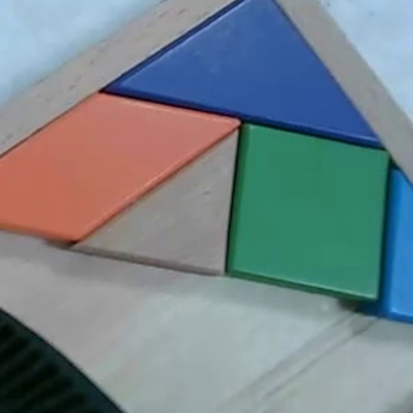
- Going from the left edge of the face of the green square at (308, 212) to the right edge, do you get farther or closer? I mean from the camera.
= farther
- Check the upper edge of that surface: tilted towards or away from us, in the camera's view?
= away from us
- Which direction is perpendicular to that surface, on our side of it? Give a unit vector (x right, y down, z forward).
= [0.41, -0.14, -0.90]
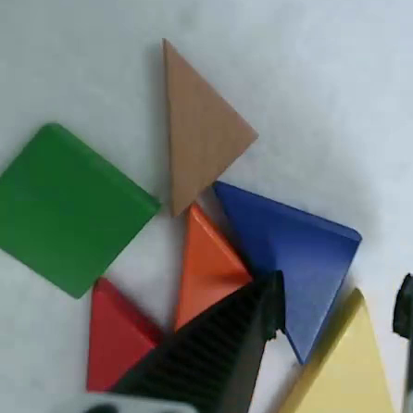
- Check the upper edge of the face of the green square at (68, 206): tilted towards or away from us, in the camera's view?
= towards us
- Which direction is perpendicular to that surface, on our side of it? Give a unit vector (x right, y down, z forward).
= [-0.06, 0.25, -0.97]
